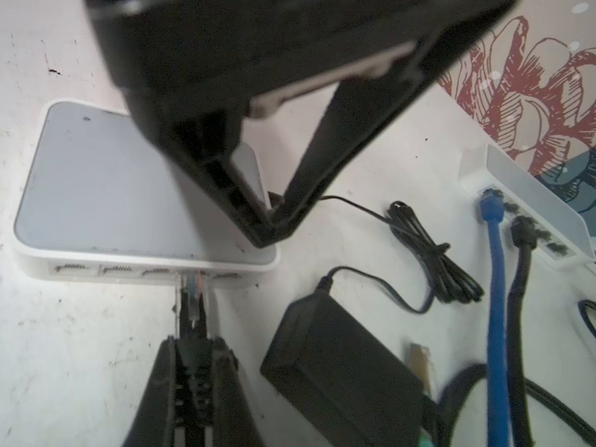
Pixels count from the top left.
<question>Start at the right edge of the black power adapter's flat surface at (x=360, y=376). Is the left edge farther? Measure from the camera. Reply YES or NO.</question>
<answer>NO</answer>
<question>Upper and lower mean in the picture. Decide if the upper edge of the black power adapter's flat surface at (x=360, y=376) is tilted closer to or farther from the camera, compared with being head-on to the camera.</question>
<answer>farther from the camera</answer>
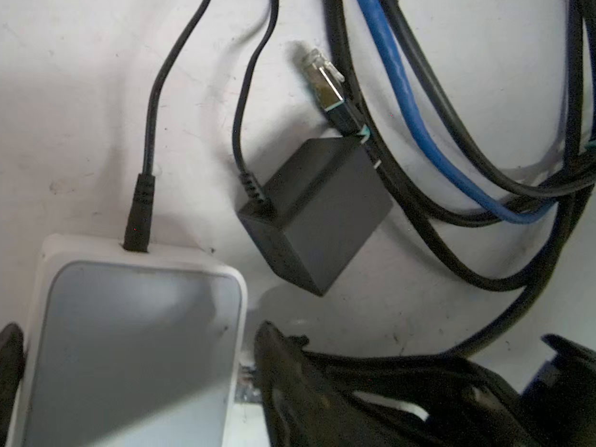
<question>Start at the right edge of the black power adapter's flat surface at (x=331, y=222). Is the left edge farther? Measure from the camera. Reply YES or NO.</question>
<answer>NO</answer>
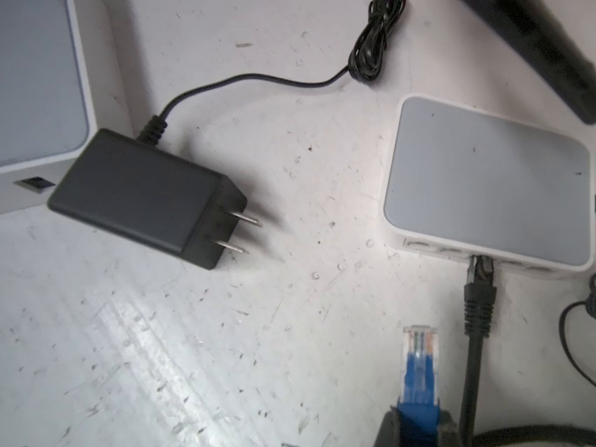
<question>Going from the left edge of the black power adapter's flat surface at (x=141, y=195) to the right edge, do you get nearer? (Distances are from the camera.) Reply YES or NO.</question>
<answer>YES</answer>
